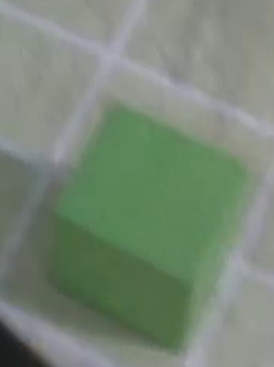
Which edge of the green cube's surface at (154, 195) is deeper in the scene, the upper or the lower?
the upper edge
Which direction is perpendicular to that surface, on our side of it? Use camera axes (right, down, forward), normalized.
[0.12, -0.48, -0.87]
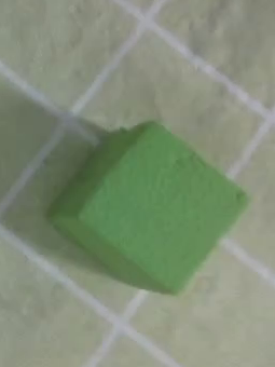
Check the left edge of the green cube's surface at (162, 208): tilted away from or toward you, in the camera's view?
toward me
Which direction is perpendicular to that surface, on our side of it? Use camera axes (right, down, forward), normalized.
[0.33, -0.07, -0.94]
